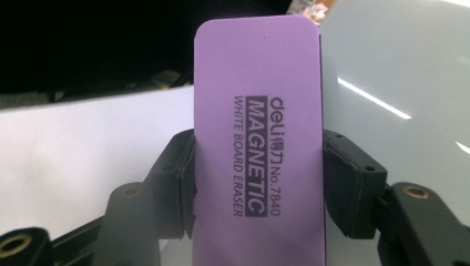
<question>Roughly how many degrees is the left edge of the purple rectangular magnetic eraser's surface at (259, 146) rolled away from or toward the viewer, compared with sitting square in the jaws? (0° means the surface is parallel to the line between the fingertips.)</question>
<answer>away from the viewer by 7 deg</answer>
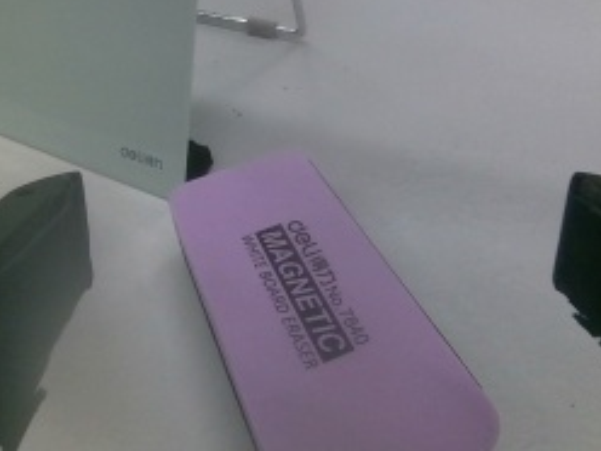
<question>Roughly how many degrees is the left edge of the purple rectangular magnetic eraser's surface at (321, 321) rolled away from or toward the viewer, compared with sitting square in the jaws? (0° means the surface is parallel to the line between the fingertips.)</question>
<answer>away from the viewer by 5 deg</answer>
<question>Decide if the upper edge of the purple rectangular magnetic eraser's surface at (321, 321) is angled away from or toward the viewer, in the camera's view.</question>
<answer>away from the viewer</answer>
